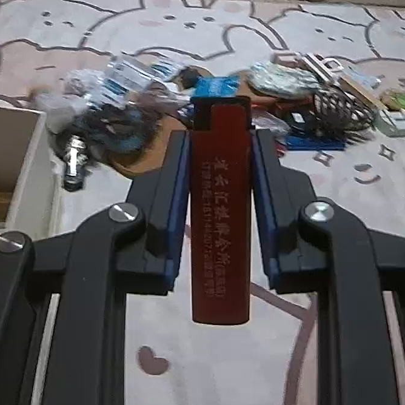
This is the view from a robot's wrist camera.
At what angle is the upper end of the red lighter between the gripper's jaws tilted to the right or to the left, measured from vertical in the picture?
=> Left by 1°.
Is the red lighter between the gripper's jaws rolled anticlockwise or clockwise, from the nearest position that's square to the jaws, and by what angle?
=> Anticlockwise by 1°.
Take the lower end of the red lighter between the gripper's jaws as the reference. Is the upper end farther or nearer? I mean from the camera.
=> Nearer.
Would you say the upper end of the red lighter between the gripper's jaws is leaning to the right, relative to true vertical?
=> No.
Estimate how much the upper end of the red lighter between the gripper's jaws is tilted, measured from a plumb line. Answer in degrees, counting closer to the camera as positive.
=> -37
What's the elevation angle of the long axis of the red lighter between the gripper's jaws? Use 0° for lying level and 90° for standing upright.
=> 52°.
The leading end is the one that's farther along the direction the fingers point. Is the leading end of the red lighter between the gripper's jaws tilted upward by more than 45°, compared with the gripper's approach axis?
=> Yes.
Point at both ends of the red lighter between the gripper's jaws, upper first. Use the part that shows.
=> (x=218, y=96) and (x=223, y=325)
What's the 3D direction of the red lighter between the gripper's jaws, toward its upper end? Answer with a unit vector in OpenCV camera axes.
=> (-0.02, -0.98, -0.21)
